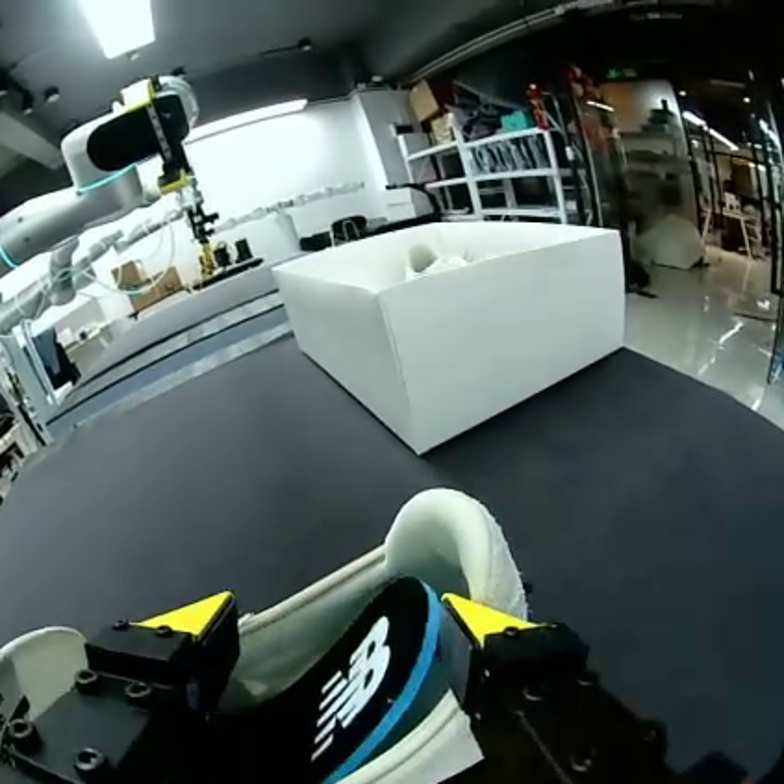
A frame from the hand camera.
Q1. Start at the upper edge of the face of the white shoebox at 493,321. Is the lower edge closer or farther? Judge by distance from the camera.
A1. farther

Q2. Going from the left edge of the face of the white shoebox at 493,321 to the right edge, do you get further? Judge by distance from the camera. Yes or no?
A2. yes

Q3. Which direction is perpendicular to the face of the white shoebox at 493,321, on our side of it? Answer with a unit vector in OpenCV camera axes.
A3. x=0.46, y=0.39, z=-0.80

